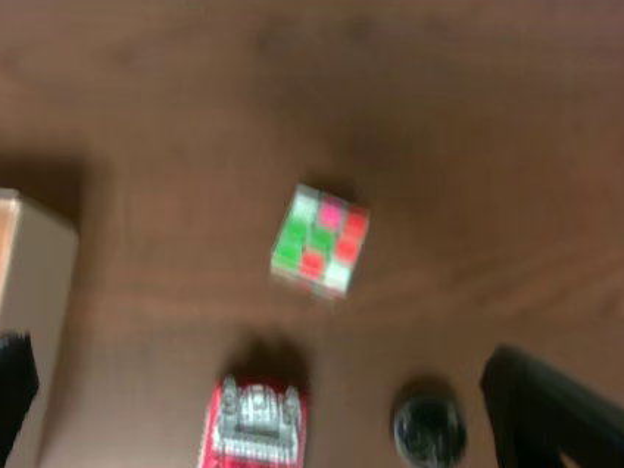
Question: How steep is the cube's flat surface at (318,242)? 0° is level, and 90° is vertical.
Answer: 0 deg

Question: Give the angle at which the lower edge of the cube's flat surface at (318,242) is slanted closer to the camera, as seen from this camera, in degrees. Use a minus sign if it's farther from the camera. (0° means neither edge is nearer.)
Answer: 11

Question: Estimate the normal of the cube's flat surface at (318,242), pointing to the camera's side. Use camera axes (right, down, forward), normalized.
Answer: x=0.10, y=-0.21, z=-0.97

